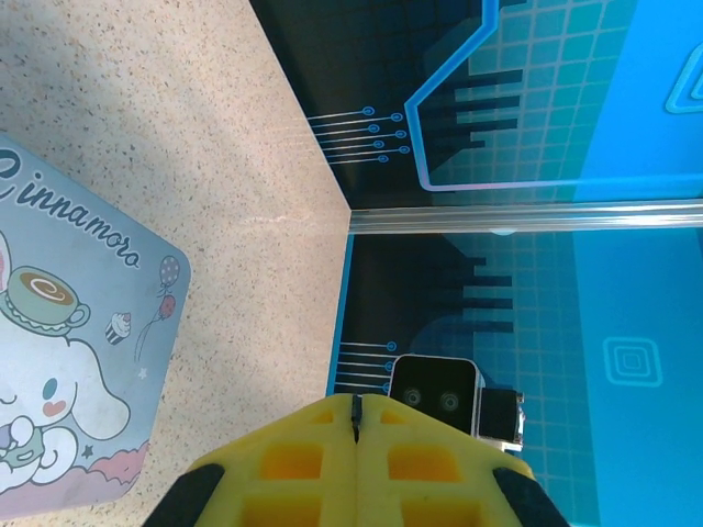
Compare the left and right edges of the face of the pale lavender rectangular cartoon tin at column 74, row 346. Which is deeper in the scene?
the right edge
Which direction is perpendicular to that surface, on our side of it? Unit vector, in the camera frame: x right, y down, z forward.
(0.96, 0.01, -0.28)
